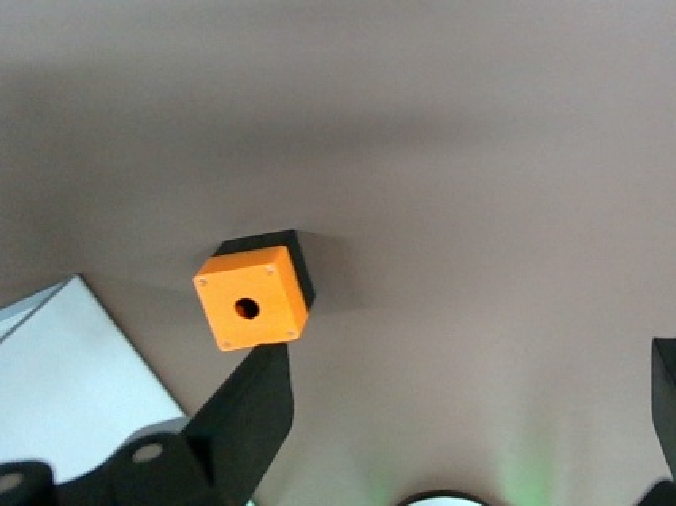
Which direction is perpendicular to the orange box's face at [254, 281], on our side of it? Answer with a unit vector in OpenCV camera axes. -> [-0.18, 0.50, -0.84]
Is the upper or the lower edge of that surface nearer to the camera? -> upper
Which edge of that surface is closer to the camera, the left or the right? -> right
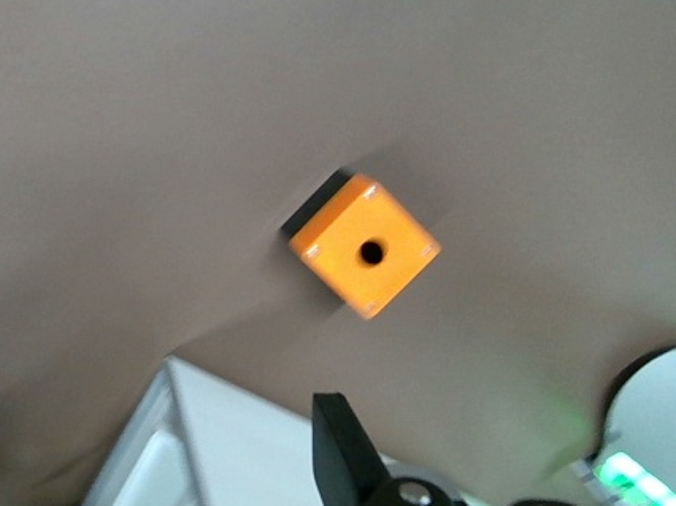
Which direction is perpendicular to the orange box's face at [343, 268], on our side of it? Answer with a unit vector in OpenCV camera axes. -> [0.36, 0.32, -0.88]
